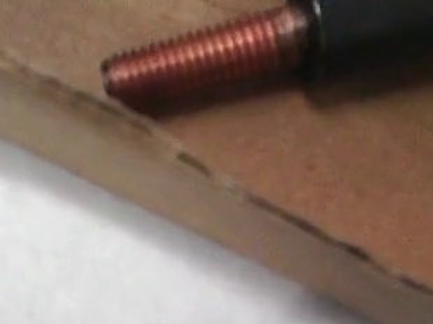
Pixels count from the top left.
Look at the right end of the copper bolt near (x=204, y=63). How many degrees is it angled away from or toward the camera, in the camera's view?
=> away by 5°
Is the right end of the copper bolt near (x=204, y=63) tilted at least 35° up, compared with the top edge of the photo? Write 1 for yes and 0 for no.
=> 0
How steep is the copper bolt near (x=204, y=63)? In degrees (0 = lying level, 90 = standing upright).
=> 4°
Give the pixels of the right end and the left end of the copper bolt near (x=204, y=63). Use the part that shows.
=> (x=312, y=35) and (x=105, y=88)
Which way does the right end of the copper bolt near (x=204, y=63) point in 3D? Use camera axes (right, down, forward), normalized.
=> [0.98, -0.20, 0.08]
